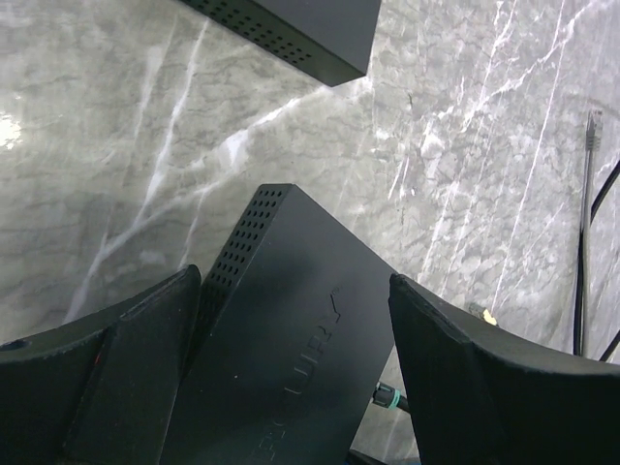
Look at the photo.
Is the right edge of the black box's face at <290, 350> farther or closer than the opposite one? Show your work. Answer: Normal (right, down, forward): [0.61, 0.10, -0.79]
Result: Farther
